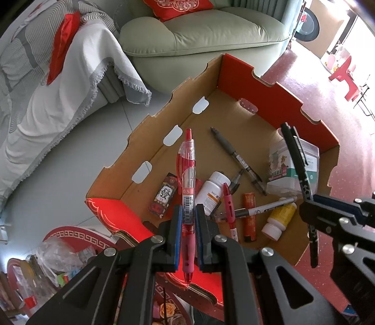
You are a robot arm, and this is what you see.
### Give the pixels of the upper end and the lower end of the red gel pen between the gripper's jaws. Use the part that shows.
(185, 129) and (189, 284)

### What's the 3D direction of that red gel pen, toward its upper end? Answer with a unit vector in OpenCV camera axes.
[-0.02, -0.99, 0.14]

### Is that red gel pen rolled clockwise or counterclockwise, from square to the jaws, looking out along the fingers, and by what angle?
2° counterclockwise

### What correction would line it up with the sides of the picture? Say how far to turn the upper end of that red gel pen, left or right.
Turn it 1° right

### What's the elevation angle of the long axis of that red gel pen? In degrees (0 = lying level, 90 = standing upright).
8°

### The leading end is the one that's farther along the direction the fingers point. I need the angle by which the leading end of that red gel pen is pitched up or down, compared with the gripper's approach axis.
70° up

